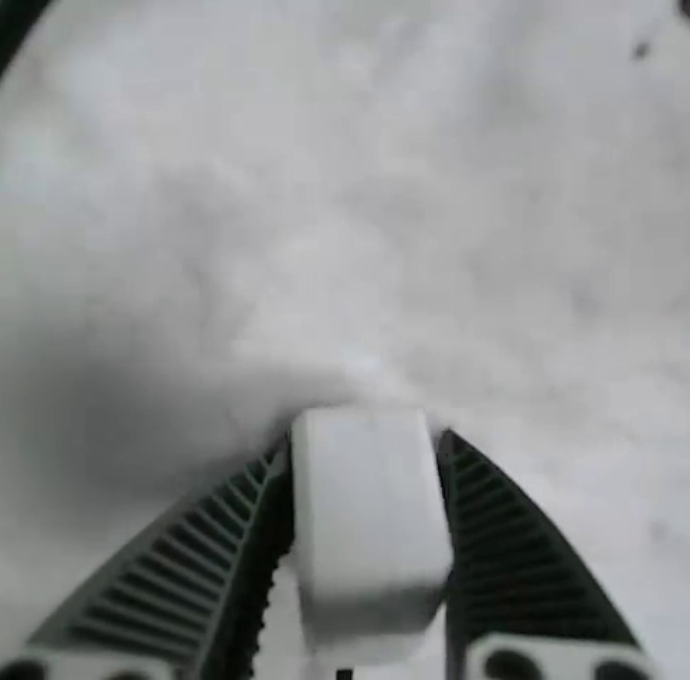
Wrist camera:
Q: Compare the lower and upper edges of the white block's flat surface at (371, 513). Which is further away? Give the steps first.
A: Normal (right, down, forward): (-0.01, -0.52, -0.85)
Result: the upper edge
